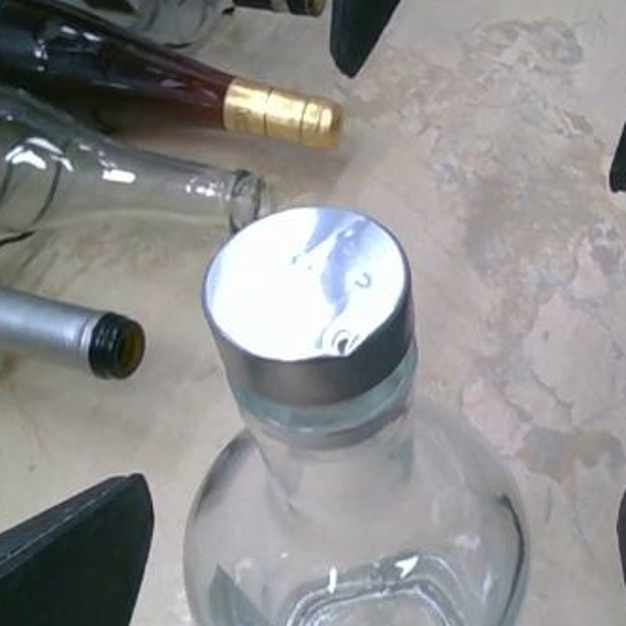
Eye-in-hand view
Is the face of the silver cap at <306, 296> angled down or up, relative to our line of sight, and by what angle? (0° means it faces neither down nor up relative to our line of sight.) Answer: 40° up.
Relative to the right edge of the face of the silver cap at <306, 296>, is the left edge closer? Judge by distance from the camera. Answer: No.
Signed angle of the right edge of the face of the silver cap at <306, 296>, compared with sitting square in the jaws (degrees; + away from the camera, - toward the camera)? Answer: -2
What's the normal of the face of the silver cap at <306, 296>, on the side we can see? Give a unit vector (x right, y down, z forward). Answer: x=-0.14, y=-0.62, z=-0.77
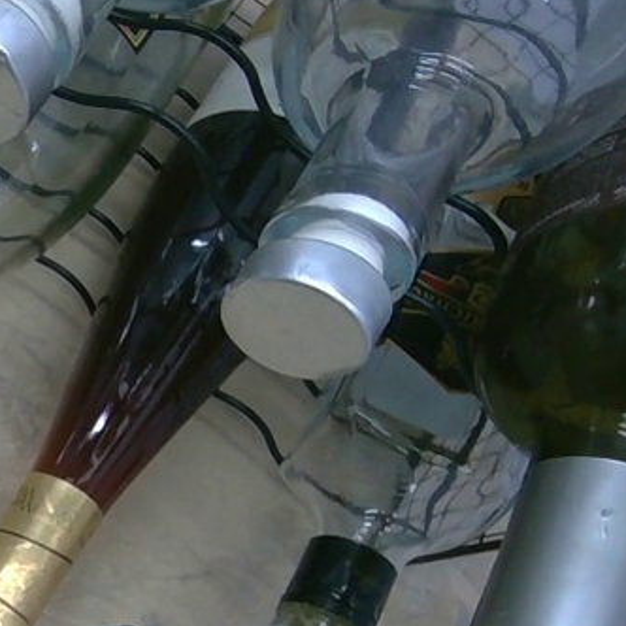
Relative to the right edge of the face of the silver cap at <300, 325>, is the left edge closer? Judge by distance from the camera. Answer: No.
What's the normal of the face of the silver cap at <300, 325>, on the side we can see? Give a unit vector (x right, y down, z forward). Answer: x=-0.33, y=0.62, z=-0.71
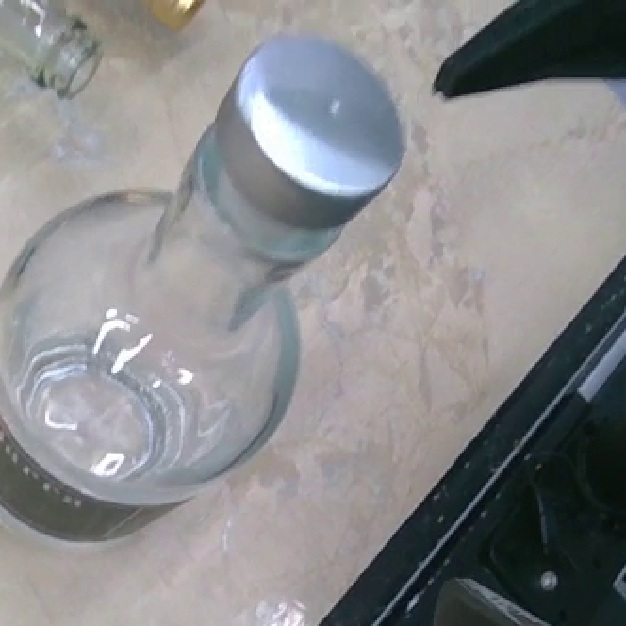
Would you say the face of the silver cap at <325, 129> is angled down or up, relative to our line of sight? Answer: Up.
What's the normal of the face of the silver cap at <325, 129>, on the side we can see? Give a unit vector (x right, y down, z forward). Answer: x=0.43, y=-0.40, z=-0.81
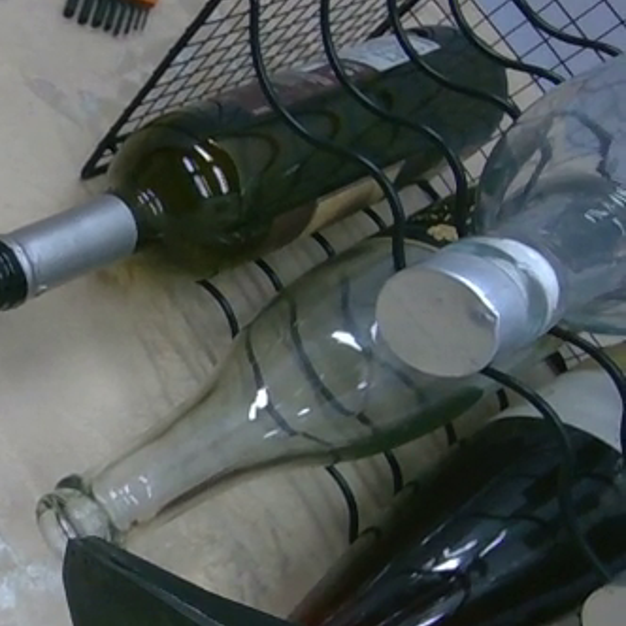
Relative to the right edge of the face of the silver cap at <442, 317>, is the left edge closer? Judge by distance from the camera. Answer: No.
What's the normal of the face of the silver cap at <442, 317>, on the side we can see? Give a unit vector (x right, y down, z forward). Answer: x=-0.58, y=0.32, z=-0.75
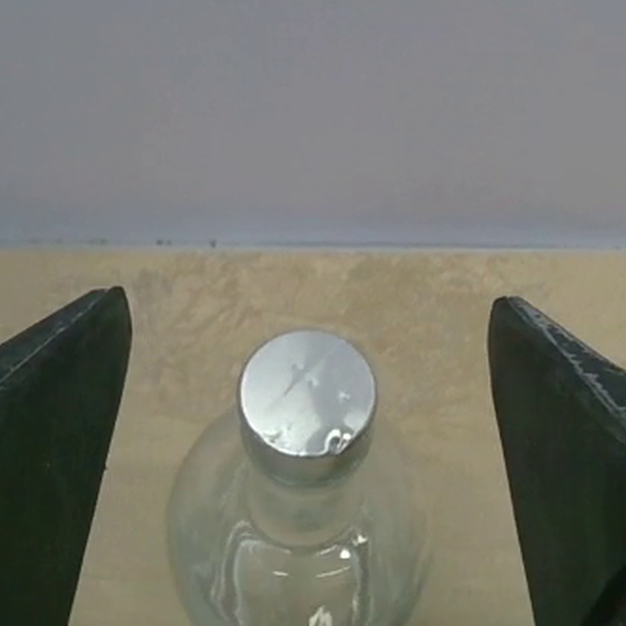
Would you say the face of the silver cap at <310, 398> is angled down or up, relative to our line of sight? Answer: Up.
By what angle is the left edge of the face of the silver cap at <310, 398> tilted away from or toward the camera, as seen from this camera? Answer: 1° away.
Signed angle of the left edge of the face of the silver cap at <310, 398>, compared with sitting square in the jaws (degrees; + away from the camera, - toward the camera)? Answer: 0
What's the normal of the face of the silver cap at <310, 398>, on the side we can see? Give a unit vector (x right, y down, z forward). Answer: x=-0.02, y=-0.51, z=-0.86
